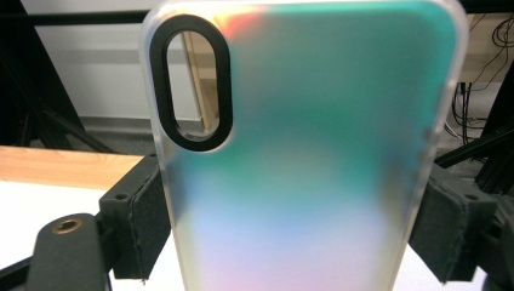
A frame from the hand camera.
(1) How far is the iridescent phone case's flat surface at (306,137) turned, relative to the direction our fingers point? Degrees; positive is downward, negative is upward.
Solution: 9
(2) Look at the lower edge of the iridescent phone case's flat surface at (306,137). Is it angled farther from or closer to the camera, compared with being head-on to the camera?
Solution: Farther.
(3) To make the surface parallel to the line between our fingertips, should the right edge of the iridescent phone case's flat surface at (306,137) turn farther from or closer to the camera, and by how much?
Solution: Turn it 2 degrees farther from the camera.
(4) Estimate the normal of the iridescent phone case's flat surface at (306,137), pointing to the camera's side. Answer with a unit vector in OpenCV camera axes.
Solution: [-0.03, 0.45, -0.89]
